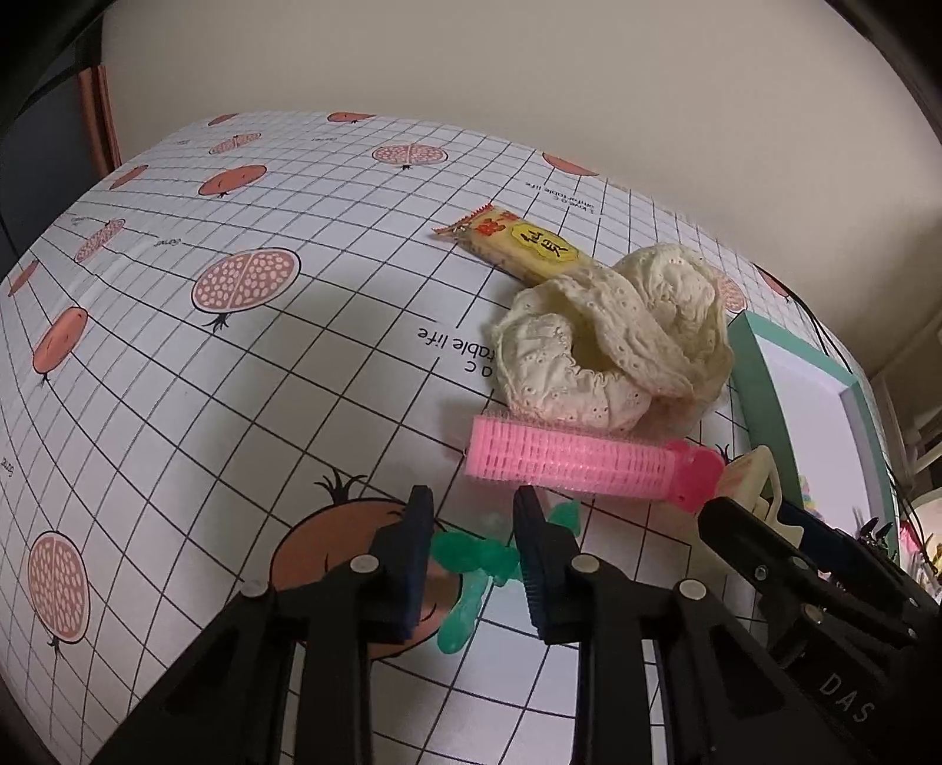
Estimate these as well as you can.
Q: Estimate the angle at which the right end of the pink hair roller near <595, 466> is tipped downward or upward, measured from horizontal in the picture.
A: 8 deg down
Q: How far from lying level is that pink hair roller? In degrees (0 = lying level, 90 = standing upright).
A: 3 deg
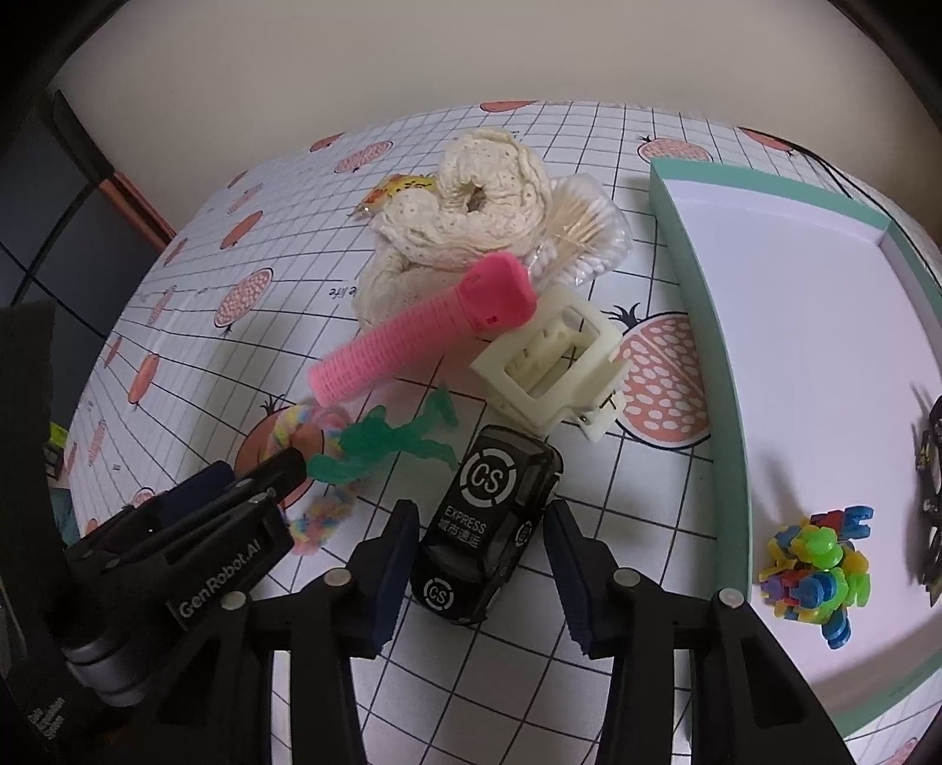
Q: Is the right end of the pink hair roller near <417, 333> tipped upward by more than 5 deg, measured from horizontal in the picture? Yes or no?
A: Yes
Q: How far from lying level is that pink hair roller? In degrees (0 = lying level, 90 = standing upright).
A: 14 deg
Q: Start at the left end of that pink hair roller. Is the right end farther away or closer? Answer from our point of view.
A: Closer
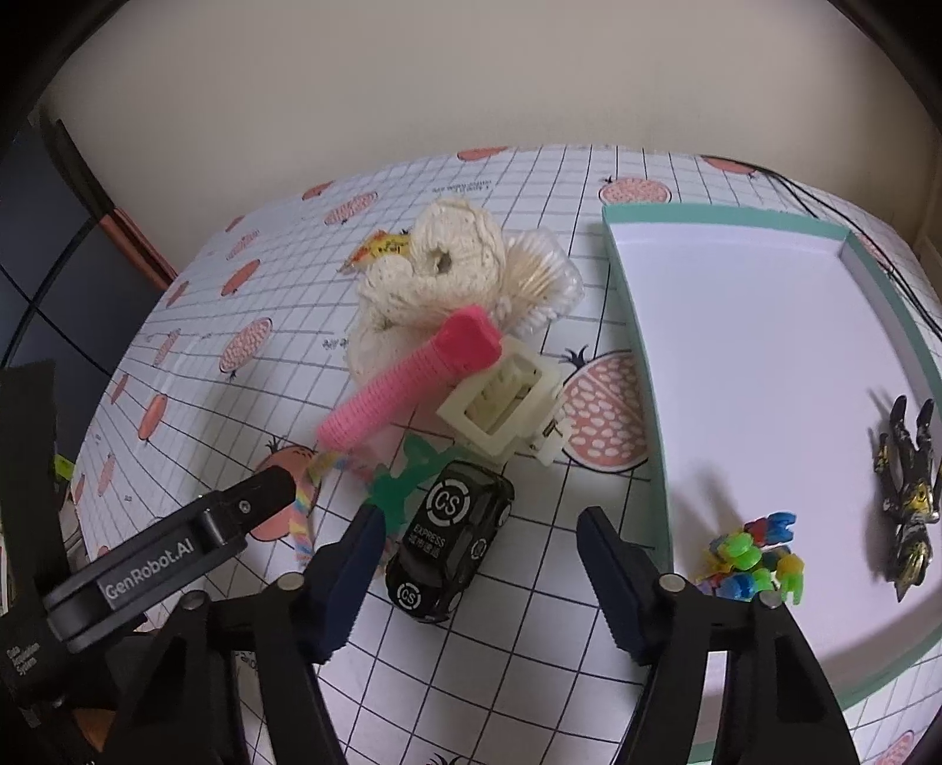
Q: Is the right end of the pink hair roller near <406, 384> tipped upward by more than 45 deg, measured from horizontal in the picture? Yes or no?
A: No
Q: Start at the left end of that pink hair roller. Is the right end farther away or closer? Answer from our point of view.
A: Closer
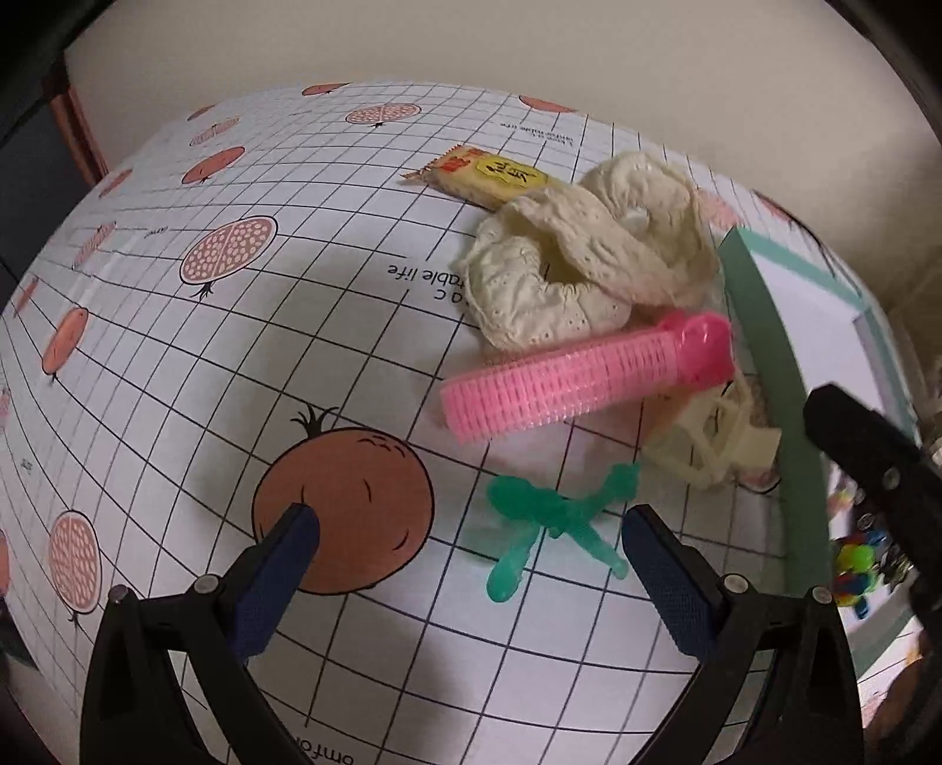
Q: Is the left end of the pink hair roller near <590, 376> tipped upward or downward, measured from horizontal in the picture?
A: Down
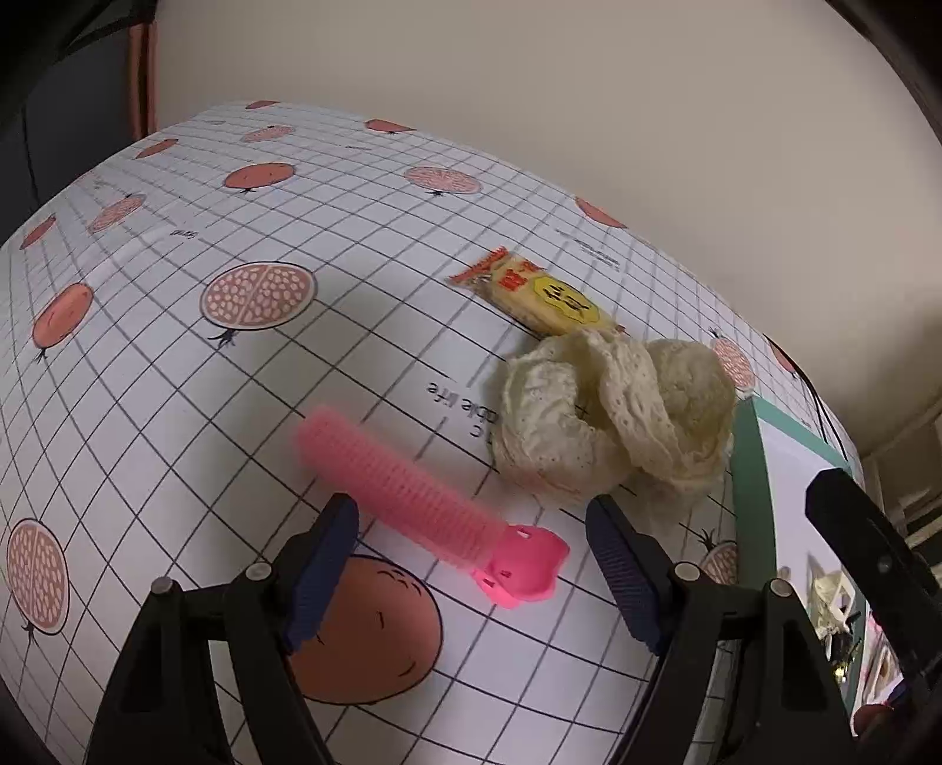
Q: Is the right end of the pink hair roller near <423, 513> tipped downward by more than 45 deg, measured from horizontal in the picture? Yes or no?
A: No
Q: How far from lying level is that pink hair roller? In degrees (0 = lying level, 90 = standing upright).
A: 2 deg
